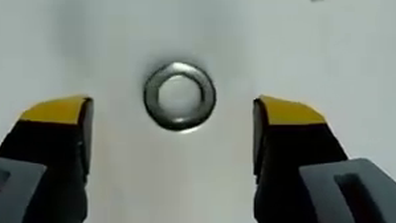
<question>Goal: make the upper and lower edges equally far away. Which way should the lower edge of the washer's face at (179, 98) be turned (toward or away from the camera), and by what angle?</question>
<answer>turn it toward the camera by 3°</answer>
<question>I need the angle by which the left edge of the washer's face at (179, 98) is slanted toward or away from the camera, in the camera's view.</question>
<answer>toward by 1°</answer>
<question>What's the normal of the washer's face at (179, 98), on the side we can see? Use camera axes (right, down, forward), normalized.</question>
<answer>x=0.09, y=0.10, z=-0.99</answer>
